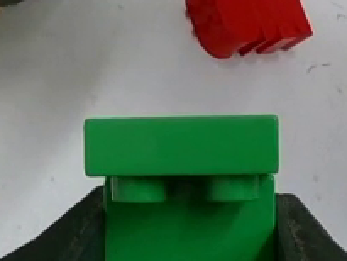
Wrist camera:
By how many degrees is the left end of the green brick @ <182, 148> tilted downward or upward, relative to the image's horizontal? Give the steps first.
Ends: left <85, 146>; right <278, 149>
Result: 1° up.
